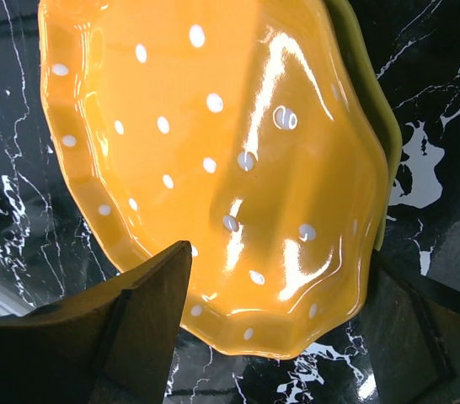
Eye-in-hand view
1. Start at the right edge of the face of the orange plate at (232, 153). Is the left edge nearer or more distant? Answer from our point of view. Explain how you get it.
Normal (right, down, forward): (-0.61, 0.38, -0.69)
Result: more distant
